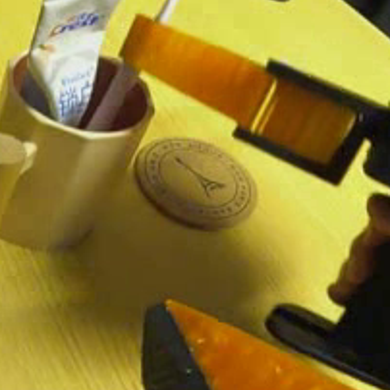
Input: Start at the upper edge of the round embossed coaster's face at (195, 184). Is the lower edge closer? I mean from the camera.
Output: yes
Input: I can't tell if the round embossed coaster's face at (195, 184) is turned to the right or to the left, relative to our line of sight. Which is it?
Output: right
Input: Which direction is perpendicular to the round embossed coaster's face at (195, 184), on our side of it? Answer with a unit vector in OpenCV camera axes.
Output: [0.41, -0.60, -0.69]
